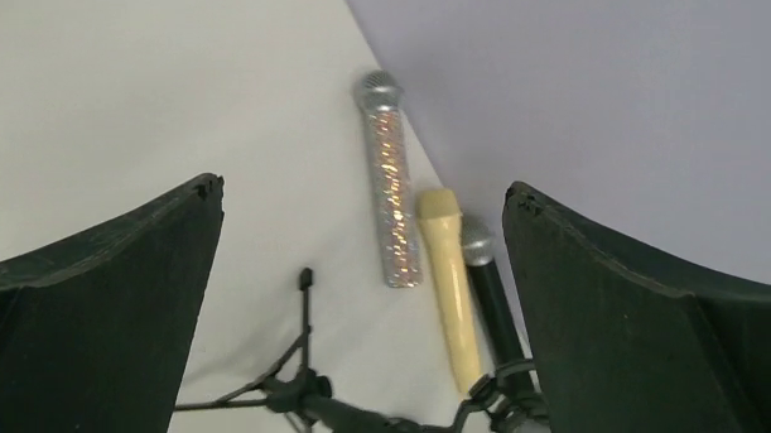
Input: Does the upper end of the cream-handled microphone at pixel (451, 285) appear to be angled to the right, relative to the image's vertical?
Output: Nope
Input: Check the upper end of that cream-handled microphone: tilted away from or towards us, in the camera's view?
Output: Towards
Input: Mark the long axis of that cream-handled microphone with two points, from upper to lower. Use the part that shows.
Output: (434, 189) and (470, 393)
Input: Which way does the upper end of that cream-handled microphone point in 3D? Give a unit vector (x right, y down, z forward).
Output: x=-0.17, y=-0.97, z=-0.17
